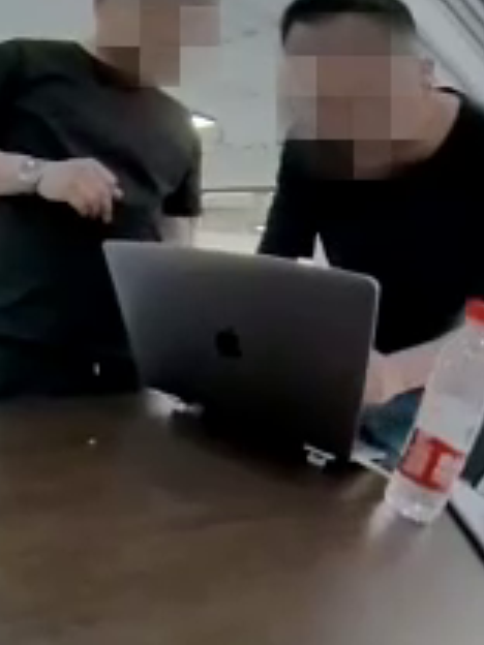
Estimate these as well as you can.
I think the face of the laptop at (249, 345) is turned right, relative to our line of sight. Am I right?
no

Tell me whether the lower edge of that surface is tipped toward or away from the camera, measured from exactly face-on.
away

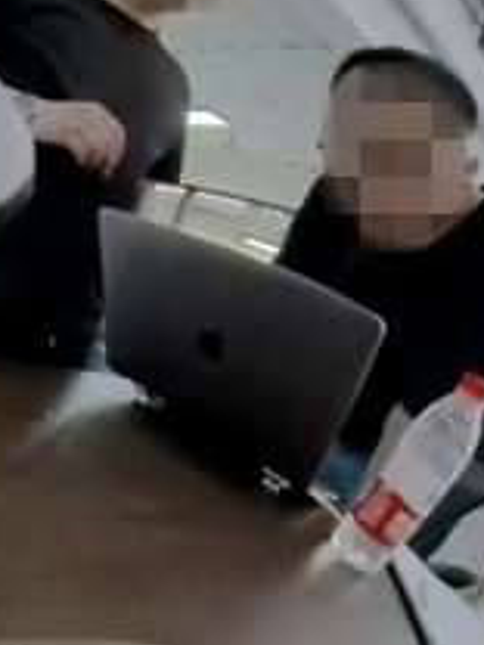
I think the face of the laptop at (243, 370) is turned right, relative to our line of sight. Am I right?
no

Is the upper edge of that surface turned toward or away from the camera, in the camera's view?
toward

